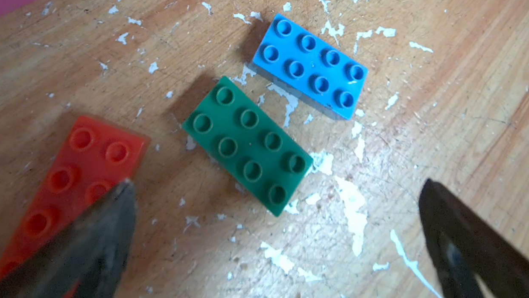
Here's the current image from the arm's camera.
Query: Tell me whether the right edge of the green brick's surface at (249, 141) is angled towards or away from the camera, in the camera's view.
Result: away
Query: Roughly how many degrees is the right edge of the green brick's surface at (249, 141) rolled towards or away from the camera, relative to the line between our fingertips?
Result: away by 13°
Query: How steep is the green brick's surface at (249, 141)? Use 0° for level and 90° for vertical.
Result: 1°
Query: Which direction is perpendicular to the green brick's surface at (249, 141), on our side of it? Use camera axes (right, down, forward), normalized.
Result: [0.20, 0.07, -0.98]
